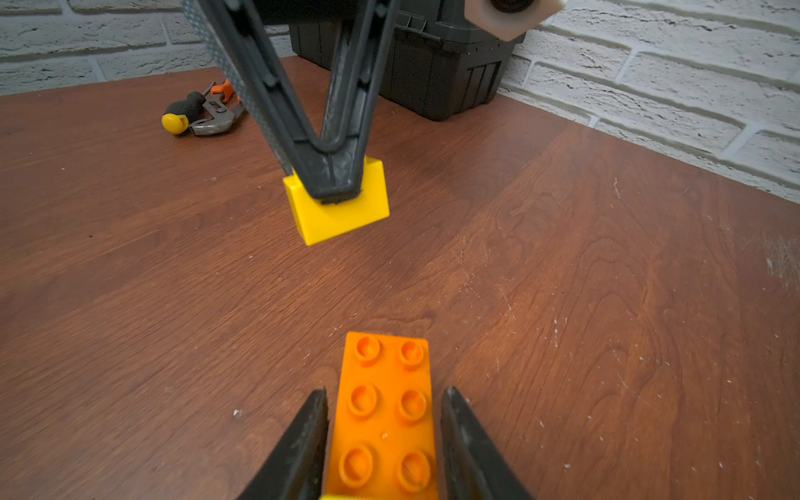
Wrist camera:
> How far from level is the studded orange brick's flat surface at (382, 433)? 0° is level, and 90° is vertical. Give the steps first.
Normal (right, down, forward): (0.13, -0.61, -0.78)
Up: (0.15, -0.70, -0.69)
Result: 8°
